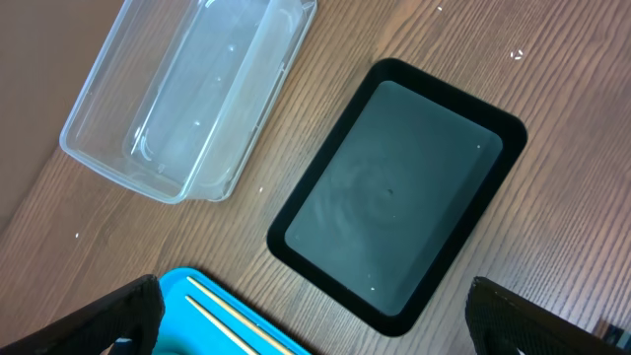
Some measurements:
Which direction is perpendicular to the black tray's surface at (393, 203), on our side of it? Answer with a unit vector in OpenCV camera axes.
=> (-0.20, -0.13, -0.97)
